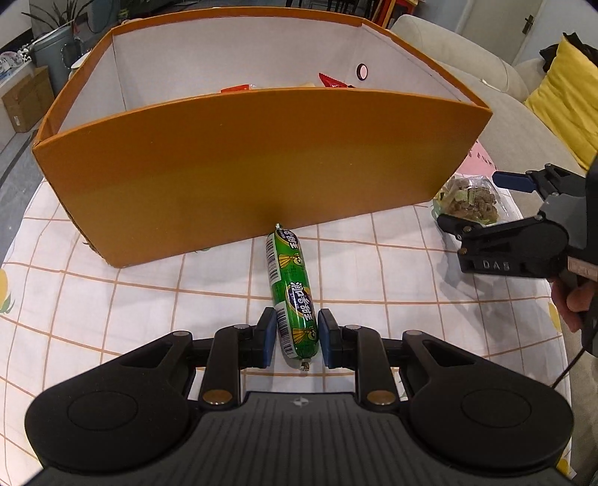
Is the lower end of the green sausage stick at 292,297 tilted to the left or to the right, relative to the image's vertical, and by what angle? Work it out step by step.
Ends: lower 305,369; upper 279,224
Result: right by 10°
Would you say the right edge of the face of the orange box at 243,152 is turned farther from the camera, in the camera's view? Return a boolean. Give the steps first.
Normal (right, down, forward): x=0.34, y=0.83, z=-0.45
Result: true
